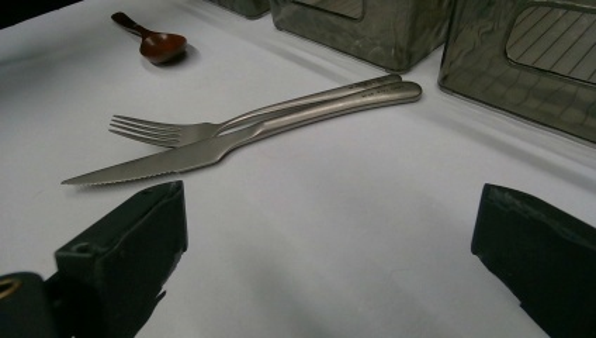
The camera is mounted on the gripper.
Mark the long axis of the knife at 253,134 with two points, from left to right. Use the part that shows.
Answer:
67,194 and 419,81
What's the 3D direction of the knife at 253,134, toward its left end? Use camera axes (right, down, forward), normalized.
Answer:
(-0.94, 0.32, -0.09)
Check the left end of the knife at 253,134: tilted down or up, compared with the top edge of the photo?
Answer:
down
